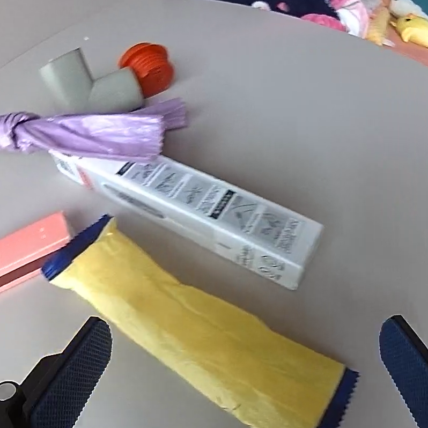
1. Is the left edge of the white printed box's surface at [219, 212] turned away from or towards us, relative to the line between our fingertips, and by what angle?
towards by 4°
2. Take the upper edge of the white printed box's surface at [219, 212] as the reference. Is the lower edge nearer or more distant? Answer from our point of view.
nearer
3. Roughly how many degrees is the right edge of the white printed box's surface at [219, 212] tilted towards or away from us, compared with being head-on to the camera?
away by 1°
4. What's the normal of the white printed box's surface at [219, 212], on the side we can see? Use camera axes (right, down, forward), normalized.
x=0.00, y=-0.58, z=-0.81
